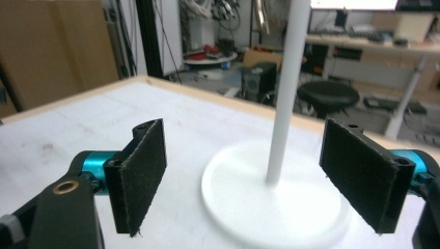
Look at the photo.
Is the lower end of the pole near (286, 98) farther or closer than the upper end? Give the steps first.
Ends: lower (270, 185); upper (304, 0)
Axis, upper to lower (right, down, forward): x=-0.02, y=0.86, z=0.51
Result: farther
